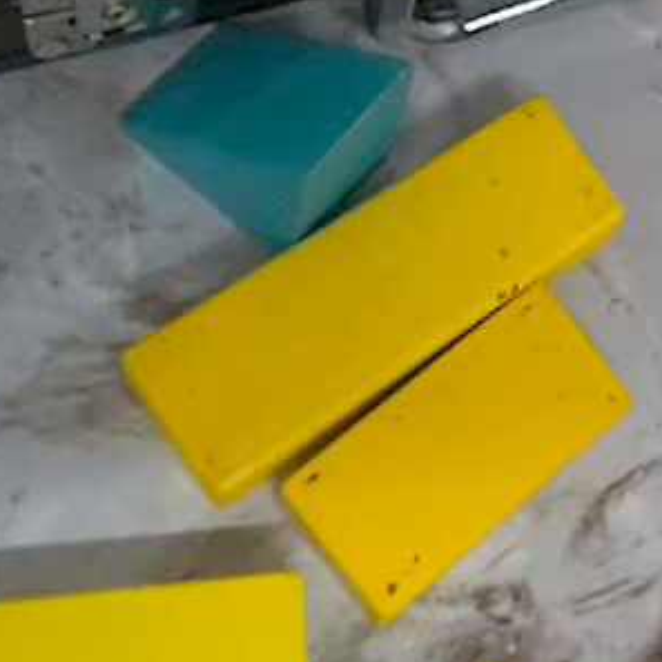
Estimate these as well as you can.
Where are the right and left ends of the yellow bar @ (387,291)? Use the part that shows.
(585,148) and (173,447)
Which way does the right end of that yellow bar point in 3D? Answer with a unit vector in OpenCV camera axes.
x=0.80, y=-0.56, z=0.20
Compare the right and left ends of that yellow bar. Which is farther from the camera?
the right end
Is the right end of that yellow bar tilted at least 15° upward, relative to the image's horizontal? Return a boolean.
true
